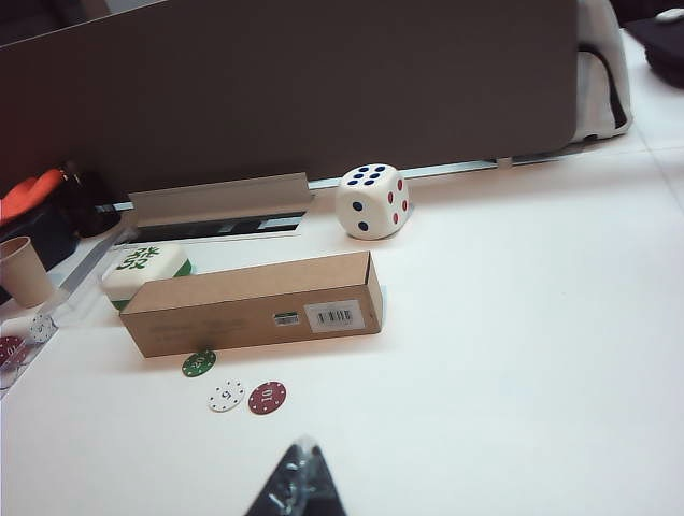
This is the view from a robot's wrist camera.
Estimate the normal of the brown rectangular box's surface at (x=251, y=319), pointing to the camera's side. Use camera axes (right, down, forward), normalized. (-0.13, 0.54, -0.83)
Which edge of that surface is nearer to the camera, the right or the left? the right edge
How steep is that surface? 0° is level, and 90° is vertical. 88 degrees
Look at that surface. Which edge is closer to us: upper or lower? the upper edge
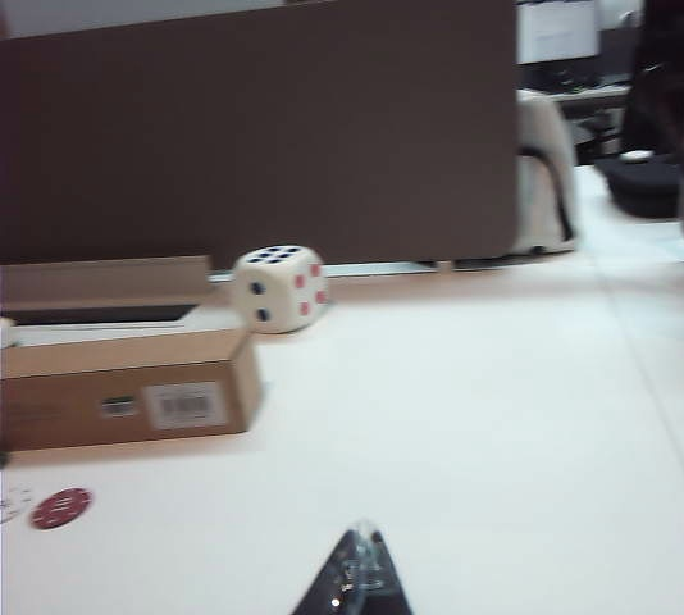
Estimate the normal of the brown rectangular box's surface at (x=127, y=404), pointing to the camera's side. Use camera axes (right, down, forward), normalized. (-0.11, 0.34, -0.93)
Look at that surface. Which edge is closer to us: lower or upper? the upper edge
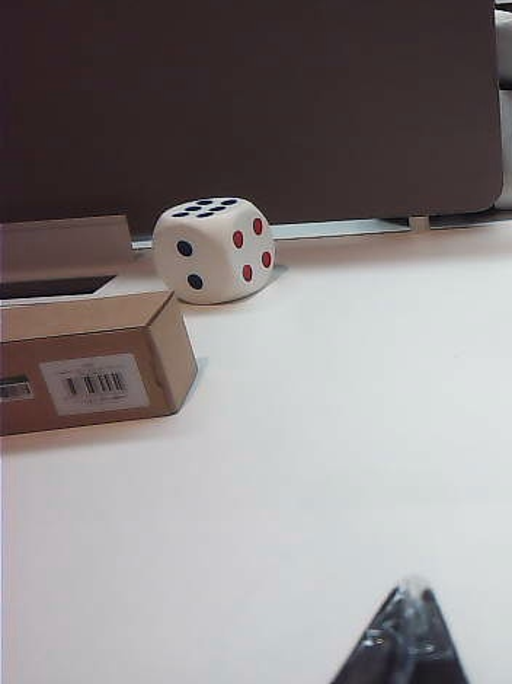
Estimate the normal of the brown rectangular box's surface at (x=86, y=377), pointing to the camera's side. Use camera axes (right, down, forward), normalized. (-0.17, 0.42, -0.89)
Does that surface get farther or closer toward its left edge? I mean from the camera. farther
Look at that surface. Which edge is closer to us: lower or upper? the upper edge
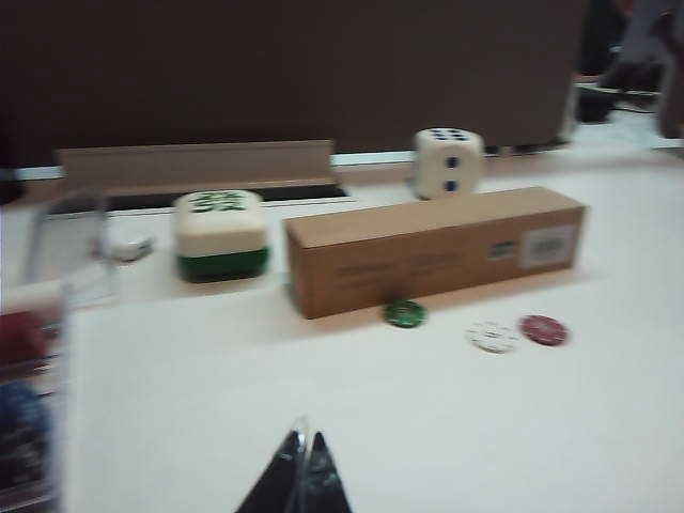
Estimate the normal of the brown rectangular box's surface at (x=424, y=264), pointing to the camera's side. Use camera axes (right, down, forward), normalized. (0.35, 0.40, -0.85)
